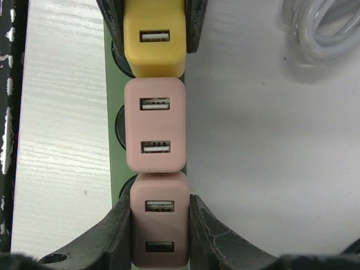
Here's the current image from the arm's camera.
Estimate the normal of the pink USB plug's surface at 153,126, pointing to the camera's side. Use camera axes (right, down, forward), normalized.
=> (0.04, 0.01, -1.00)
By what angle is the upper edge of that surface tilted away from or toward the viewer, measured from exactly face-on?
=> Away by 1°
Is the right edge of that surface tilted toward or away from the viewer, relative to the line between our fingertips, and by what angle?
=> 0°
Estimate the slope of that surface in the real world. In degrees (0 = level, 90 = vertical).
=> 3°
